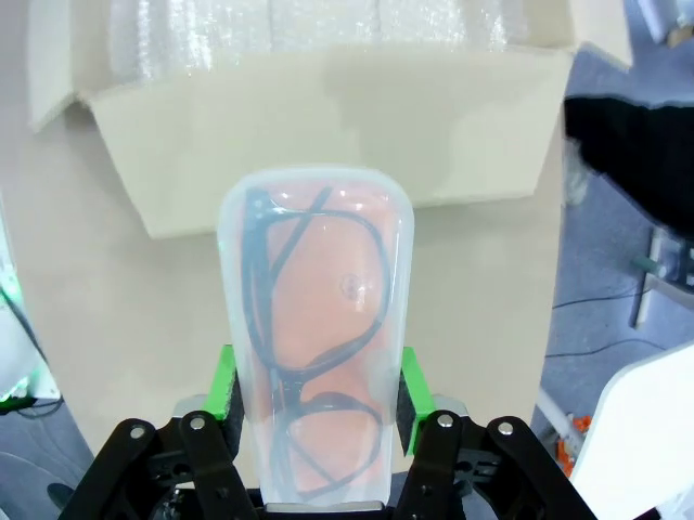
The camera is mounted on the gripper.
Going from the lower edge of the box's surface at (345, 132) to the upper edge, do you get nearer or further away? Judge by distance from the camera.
Nearer
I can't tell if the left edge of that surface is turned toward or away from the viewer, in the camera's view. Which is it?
Toward
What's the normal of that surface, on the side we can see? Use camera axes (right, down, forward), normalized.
[0.14, 0.73, -0.67]
